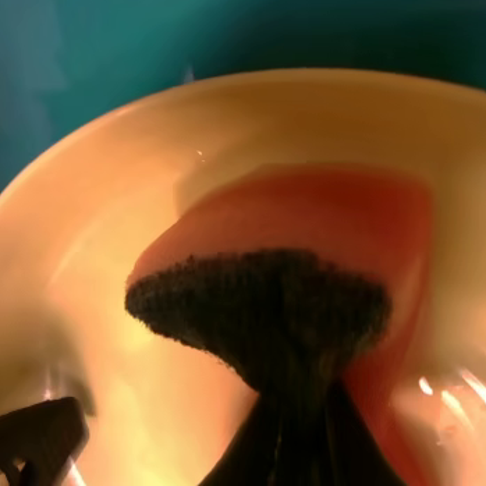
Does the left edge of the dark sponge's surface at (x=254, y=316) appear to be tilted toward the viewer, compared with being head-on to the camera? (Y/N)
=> N
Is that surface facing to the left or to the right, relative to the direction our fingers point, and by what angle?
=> 15° left
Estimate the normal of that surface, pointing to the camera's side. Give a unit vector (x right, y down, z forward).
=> [-0.36, 0.04, -0.93]
